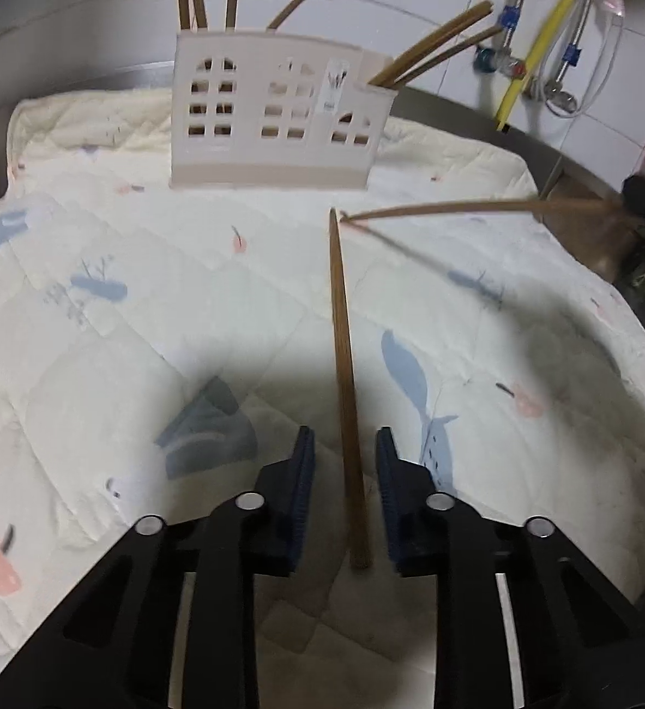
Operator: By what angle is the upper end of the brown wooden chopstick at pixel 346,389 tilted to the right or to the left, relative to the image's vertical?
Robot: left by 5°
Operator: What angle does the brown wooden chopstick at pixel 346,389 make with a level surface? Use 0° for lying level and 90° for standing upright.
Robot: 0°
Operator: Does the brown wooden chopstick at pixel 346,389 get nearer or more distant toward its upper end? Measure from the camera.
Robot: more distant
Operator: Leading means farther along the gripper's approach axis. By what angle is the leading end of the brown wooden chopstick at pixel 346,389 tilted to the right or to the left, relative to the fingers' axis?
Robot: left by 4°
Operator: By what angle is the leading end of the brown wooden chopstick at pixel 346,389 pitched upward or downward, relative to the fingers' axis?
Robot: up by 35°
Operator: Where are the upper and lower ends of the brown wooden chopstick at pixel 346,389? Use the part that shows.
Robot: 331,209 and 360,568
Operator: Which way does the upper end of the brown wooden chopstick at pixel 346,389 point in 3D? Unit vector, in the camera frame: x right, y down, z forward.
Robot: x=-0.02, y=-0.77, z=0.63
